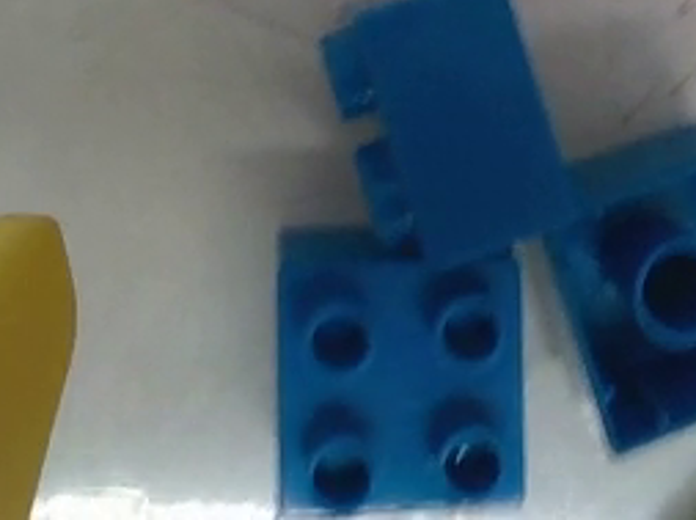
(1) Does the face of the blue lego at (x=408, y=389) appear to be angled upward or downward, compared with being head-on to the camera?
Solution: Down
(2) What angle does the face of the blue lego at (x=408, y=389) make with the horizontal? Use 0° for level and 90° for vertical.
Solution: 3 degrees
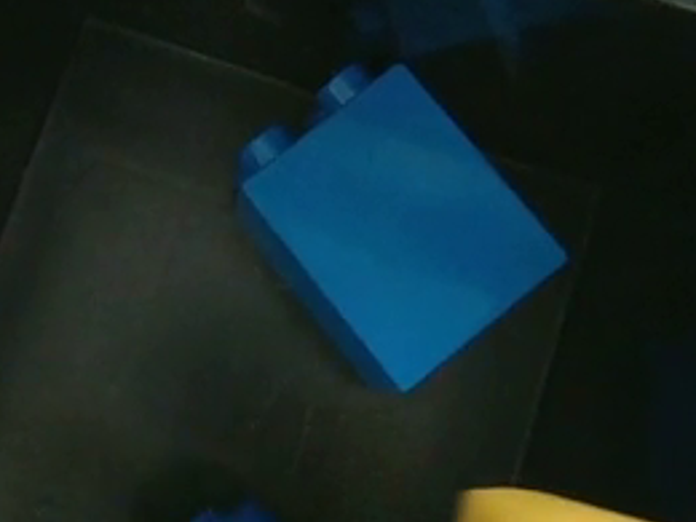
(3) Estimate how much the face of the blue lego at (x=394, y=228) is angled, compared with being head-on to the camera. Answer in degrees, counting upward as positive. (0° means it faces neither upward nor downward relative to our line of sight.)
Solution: 4
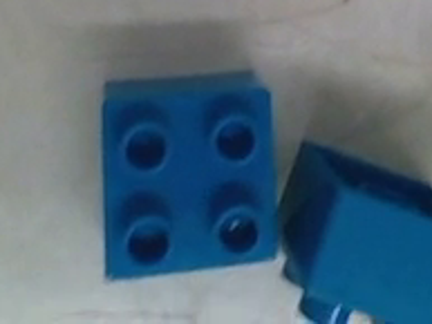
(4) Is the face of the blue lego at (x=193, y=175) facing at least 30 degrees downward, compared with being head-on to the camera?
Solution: No
